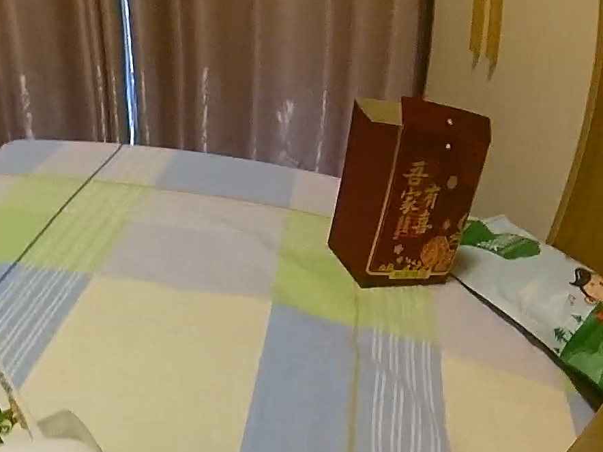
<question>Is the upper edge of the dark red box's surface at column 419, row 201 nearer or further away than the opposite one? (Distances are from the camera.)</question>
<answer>Nearer.</answer>
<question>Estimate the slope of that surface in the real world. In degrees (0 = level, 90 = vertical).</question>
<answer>88 degrees.</answer>
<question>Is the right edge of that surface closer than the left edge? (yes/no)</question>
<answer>No.</answer>
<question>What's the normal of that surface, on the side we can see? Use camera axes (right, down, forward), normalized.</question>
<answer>x=0.39, y=0.48, z=-0.79</answer>
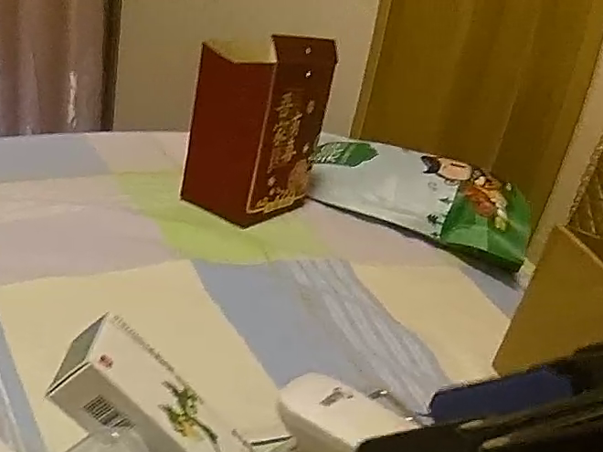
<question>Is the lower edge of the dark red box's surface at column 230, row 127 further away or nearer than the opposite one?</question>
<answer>Further away.</answer>
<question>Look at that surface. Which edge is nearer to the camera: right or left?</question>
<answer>Right.</answer>
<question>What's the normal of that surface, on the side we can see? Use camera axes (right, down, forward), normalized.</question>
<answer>x=-0.46, y=0.23, z=-0.86</answer>
